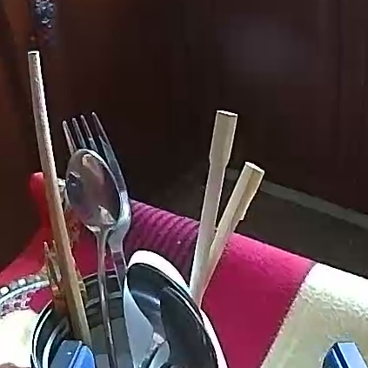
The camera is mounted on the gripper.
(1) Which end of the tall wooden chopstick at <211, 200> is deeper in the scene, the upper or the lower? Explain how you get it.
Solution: Ends: upper <227, 111>; lower <195, 289>
Axis, lower to upper (right, down, forward): (0.16, -0.96, -0.21)
Result: the lower end
